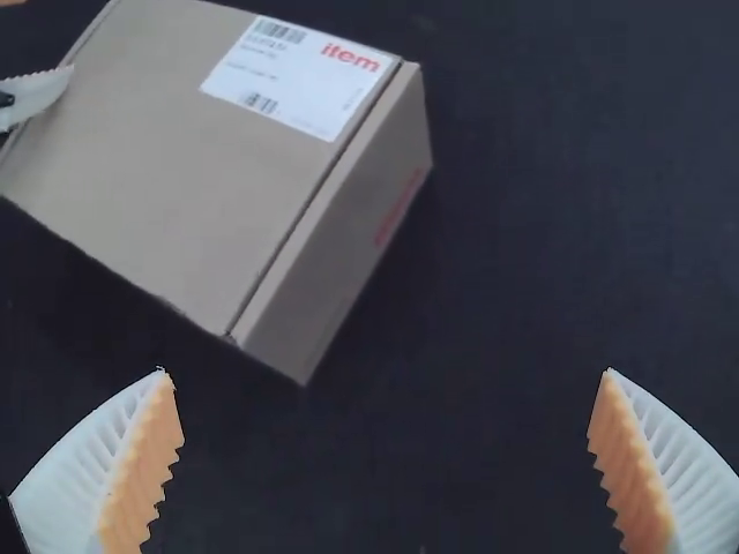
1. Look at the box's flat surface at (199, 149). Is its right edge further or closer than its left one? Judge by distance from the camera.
Closer.
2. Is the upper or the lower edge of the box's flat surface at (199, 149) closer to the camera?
Lower.
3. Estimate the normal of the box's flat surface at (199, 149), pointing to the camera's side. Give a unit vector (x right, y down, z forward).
(-0.15, -0.33, -0.93)
